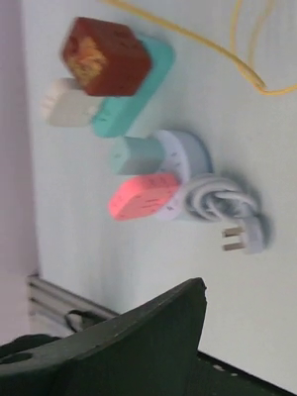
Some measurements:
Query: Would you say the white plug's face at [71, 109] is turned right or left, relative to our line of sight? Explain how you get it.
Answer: Normal (right, down, forward): (0.44, 0.82, -0.37)
Result: right
